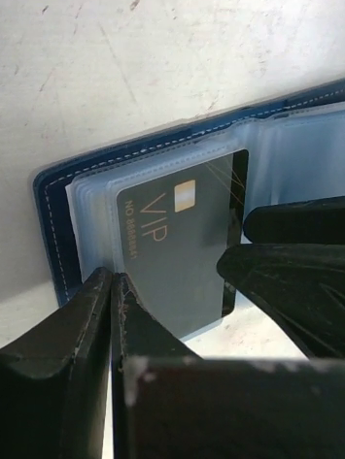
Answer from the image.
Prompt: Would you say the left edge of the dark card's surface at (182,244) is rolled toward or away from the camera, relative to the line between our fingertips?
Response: toward

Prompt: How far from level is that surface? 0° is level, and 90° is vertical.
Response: 3°

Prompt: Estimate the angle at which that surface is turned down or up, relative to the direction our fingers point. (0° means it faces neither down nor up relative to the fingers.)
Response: 19° up

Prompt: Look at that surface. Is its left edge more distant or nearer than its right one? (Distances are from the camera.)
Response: nearer

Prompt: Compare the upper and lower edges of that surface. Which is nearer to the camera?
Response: upper

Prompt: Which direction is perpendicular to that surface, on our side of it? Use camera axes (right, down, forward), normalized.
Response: [0.54, 0.46, -0.70]

